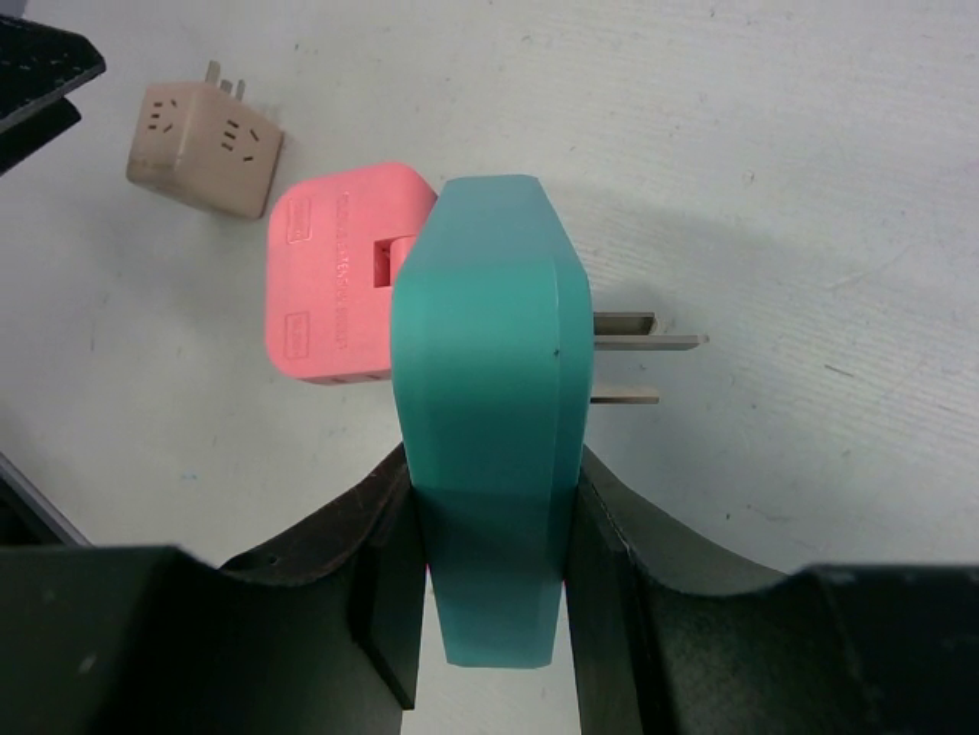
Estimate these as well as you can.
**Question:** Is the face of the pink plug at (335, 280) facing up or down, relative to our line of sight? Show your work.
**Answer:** Normal (right, down, forward): (-0.30, -0.16, -0.94)
Result: up

